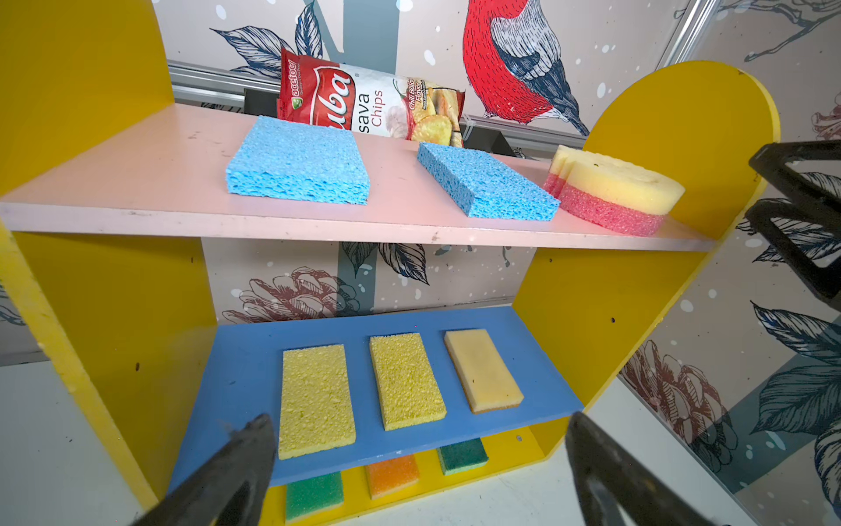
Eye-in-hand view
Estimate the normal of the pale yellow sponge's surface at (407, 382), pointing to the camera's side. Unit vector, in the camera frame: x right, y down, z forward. x=0.20, y=-0.82, z=-0.54
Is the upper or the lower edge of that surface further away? The upper edge.
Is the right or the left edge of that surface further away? The right edge.
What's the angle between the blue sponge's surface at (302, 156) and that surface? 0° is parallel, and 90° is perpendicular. 1°.
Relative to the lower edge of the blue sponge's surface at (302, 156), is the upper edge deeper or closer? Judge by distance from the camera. Deeper.
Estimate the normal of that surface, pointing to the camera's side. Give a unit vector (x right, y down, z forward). x=0.22, y=-0.82, z=-0.53
